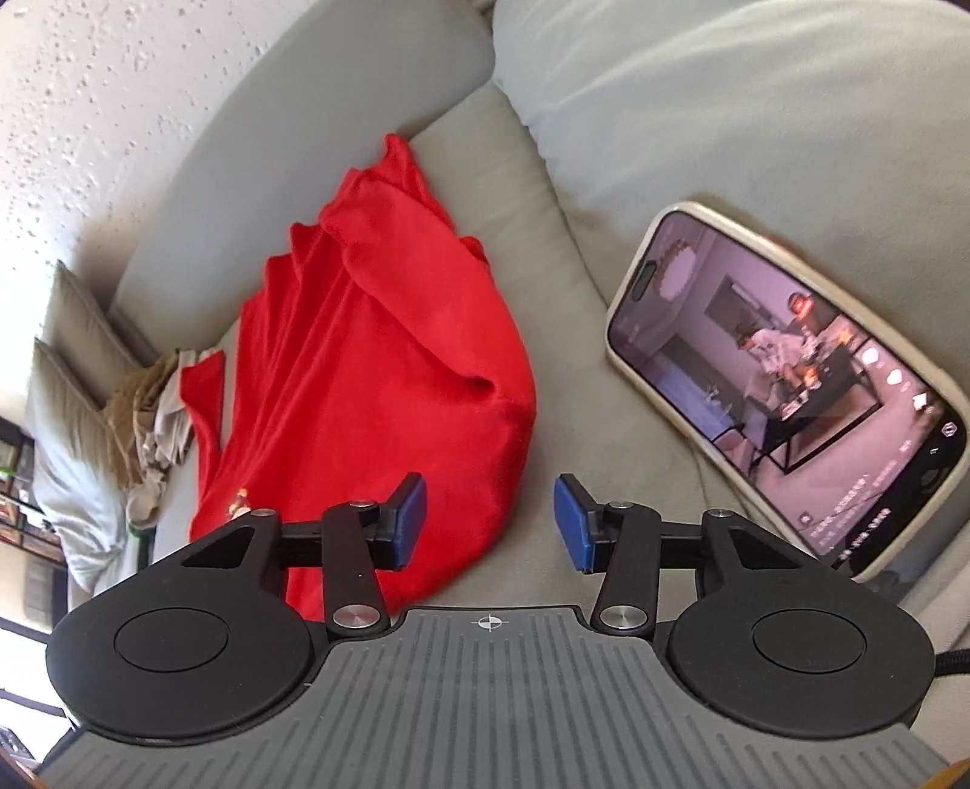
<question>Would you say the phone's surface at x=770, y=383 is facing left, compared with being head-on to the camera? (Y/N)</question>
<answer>Y</answer>
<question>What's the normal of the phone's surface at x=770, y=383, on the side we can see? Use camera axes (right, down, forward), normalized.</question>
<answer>[-0.83, 0.00, -0.55]</answer>
